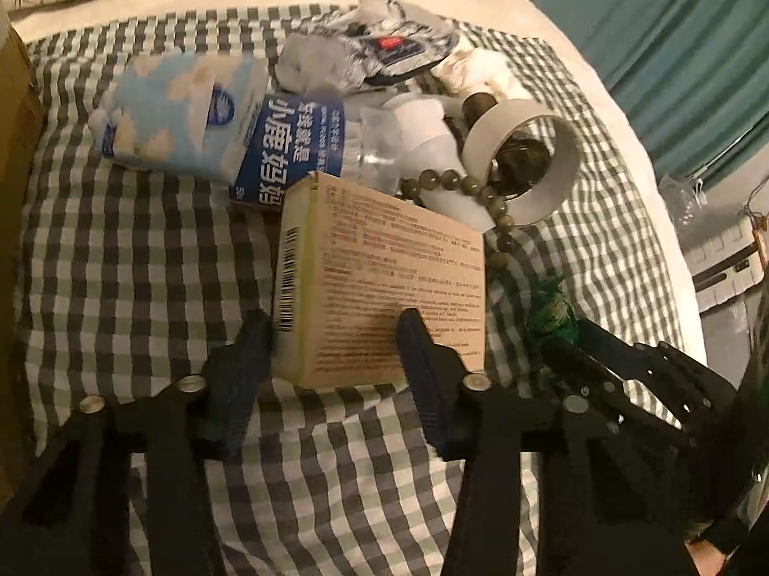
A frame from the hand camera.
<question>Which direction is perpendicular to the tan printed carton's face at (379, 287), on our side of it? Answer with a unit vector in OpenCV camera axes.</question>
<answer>[0.62, -0.04, -0.78]</answer>
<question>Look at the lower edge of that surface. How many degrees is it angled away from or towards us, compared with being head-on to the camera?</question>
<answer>3 degrees towards us</answer>
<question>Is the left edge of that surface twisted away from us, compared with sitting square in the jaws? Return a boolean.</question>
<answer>False</answer>
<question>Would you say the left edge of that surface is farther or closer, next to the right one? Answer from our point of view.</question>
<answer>Closer</answer>
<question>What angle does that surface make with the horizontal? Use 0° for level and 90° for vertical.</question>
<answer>23 degrees</answer>
